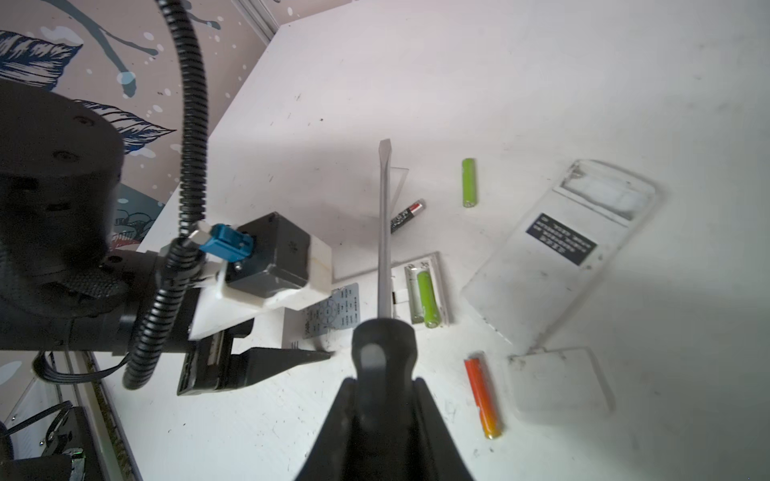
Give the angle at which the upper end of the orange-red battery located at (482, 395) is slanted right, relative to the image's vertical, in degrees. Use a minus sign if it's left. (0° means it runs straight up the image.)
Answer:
-16
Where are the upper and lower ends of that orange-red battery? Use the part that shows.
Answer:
(471, 357) and (494, 438)
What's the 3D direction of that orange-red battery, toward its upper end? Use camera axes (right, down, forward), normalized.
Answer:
(-0.14, -0.82, 0.55)
